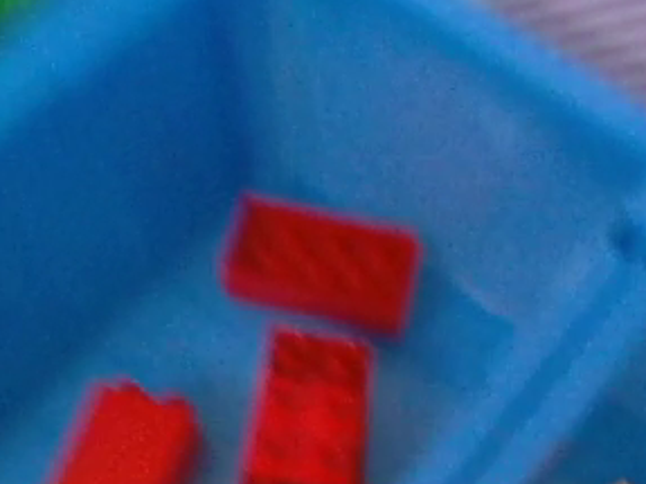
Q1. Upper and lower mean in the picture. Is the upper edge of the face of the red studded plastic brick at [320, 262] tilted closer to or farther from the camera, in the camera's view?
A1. Farther from the camera

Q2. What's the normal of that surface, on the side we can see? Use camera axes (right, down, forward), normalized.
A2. x=-0.08, y=-0.39, z=-0.92

